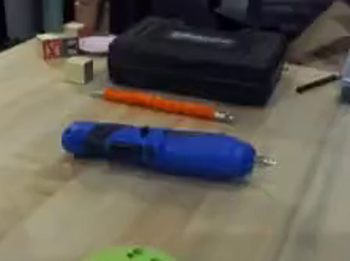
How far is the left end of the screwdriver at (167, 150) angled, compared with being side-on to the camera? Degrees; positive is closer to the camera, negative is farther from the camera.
-14
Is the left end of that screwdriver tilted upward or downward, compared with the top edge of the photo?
Up.
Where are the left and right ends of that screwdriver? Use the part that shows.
(62, 134) and (273, 165)
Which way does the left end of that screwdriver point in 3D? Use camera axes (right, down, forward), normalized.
x=-0.96, y=-0.14, z=0.22
